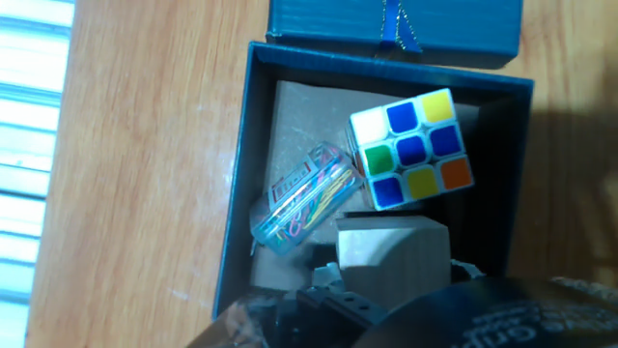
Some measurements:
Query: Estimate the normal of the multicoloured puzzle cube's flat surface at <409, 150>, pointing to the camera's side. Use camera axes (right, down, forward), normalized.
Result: x=-0.05, y=0.00, z=-1.00
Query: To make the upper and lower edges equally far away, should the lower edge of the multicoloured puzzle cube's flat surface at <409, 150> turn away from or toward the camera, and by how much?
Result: turn it away from the camera by 3°
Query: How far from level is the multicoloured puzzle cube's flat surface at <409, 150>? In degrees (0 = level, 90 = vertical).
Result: 1°
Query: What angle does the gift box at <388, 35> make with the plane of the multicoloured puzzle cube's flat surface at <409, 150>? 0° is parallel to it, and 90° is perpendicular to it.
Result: 2°
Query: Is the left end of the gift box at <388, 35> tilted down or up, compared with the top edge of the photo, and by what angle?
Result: up by 4°
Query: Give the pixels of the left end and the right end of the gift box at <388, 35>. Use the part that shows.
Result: <267, 27> and <519, 43>
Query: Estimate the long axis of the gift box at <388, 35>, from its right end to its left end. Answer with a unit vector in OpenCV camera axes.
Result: x=-1.00, y=-0.06, z=0.01
